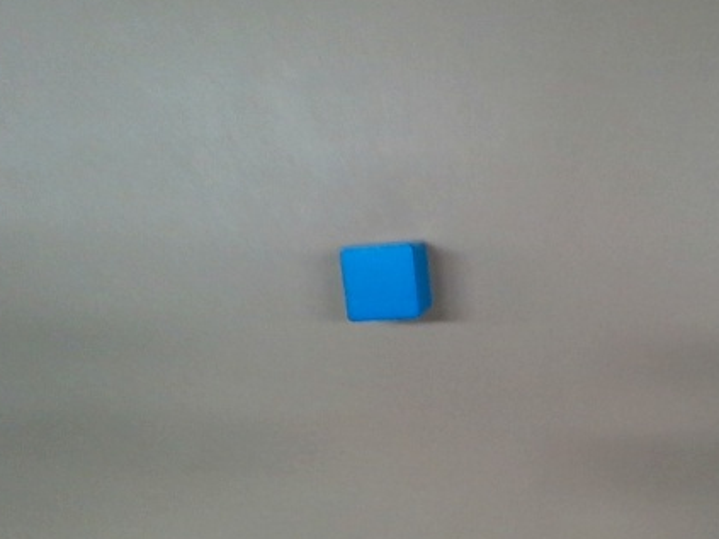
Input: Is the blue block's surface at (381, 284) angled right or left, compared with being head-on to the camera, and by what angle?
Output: Left by 14°.
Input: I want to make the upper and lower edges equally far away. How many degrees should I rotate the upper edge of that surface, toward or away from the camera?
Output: Turn it away from the camera by 7°.
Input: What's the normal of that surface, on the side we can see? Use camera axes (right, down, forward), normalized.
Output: x=-0.28, y=0.10, z=-0.96
